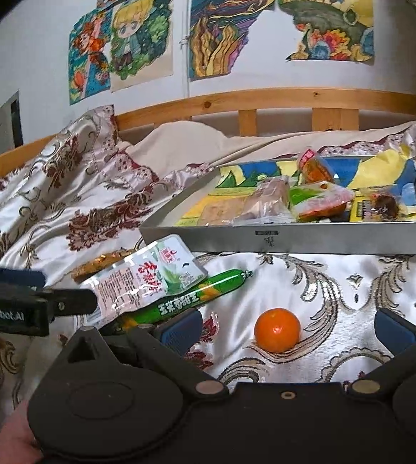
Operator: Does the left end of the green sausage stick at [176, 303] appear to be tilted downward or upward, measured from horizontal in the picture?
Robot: down
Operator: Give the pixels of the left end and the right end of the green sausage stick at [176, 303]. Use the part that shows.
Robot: [101, 333] and [252, 272]
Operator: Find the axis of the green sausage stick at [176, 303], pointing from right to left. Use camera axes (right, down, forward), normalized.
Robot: x=-0.94, y=0.35, z=-0.02
